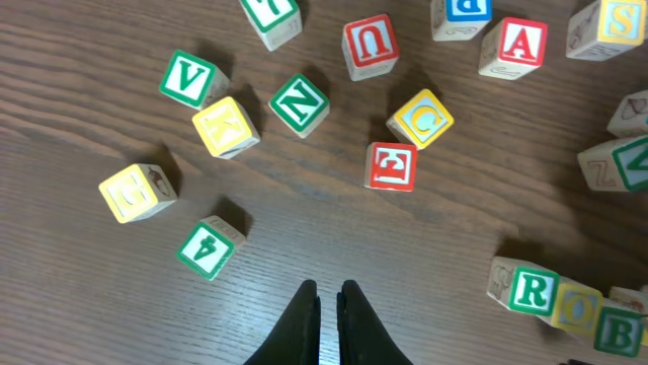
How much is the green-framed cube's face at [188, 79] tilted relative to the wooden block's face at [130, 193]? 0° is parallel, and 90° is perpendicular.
0°.

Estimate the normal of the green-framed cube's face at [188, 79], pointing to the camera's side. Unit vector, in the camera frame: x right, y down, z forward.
(0.00, 0.00, -1.00)

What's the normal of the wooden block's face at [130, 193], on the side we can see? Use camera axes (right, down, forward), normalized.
(0.01, 0.00, -1.00)

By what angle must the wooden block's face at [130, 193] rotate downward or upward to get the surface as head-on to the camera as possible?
Turn it upward by 2°.

